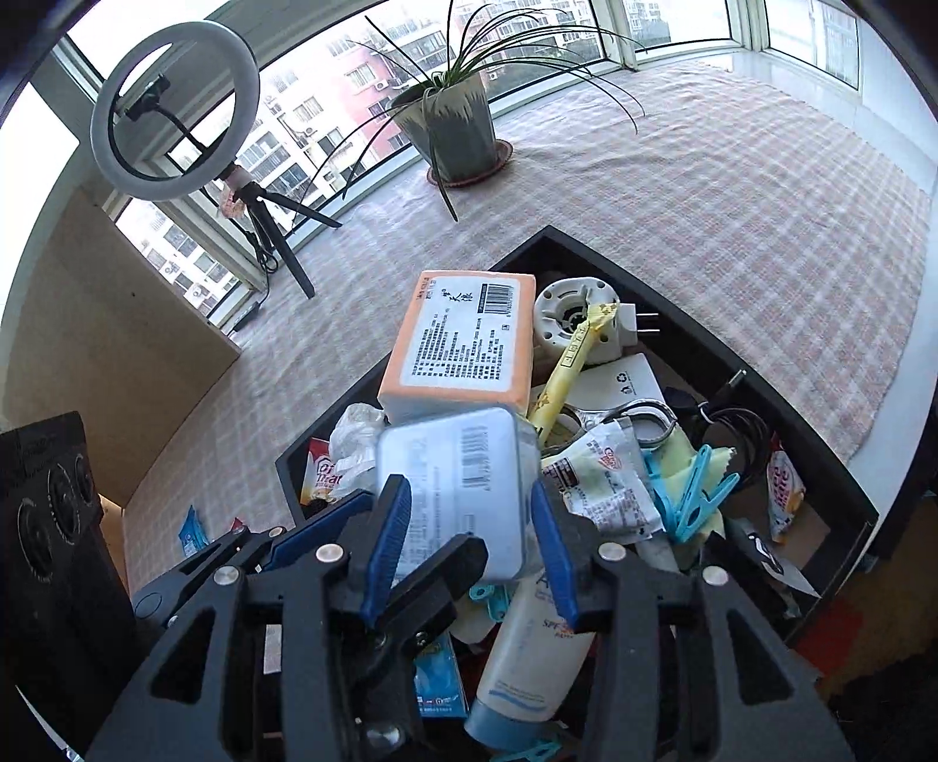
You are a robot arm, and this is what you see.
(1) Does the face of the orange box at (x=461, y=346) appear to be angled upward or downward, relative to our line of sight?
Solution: Upward.
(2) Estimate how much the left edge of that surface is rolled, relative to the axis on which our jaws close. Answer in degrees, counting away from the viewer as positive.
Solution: 6
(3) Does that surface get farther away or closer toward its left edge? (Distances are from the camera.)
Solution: Farther away.
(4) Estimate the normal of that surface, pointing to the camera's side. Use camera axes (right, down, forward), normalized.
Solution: [-0.10, -0.57, -0.81]
